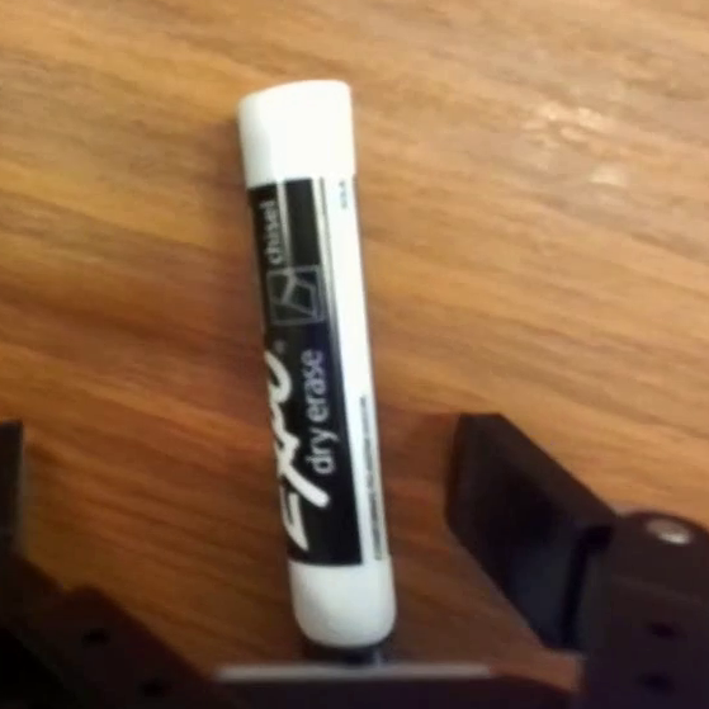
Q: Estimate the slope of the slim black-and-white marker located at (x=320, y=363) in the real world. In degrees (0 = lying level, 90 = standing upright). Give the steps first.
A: Ends: lower (x=342, y=647); upper (x=299, y=82)
Axis, upper to lower (right, down, forward): x=0.07, y=0.99, z=0.08
Up: x=0.14, y=0.05, z=-0.99
Result: 1°
